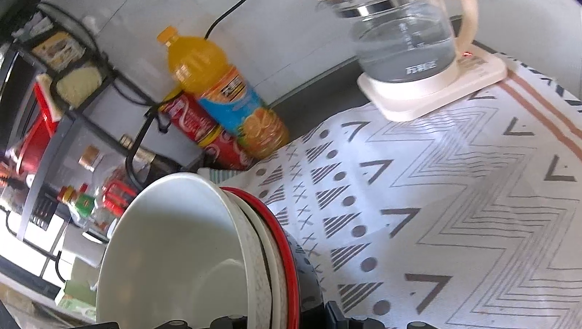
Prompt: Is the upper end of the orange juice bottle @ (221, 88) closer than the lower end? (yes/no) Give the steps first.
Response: Ends: upper (165, 28); lower (276, 152)
Axis, lower to upper (right, down, forward): x=-0.54, y=-0.67, z=-0.51
Result: yes

